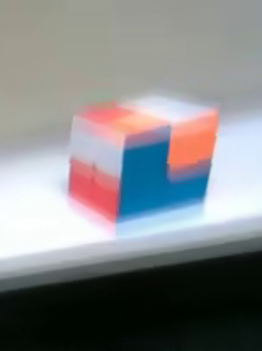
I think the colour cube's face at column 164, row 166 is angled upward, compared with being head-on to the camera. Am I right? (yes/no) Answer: No
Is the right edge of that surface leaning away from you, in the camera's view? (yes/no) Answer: Yes
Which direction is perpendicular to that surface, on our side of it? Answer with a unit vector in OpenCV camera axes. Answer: [0.54, 0.34, -0.77]
